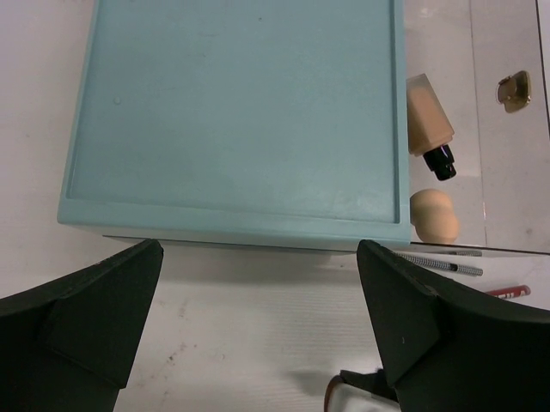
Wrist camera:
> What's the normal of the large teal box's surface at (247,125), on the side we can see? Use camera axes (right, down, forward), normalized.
[0.15, -0.20, -0.97]
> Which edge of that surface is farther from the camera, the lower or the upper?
Upper.
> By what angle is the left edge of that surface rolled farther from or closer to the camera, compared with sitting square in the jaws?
9° closer.
